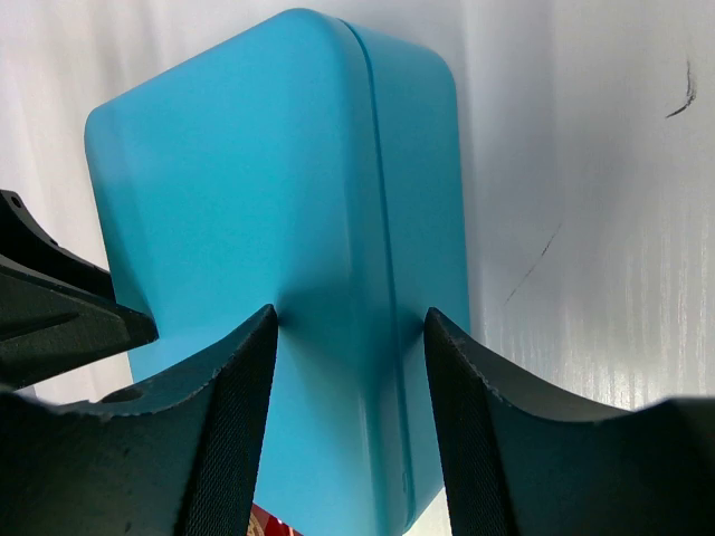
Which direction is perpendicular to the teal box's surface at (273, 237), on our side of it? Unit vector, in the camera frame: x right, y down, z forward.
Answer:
x=-0.62, y=0.19, z=-0.76
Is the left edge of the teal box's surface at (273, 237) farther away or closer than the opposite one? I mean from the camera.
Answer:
farther away
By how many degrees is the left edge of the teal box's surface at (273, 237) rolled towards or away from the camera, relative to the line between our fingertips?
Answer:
38 deg away from the camera
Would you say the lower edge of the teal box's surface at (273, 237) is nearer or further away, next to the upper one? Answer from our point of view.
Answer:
further away
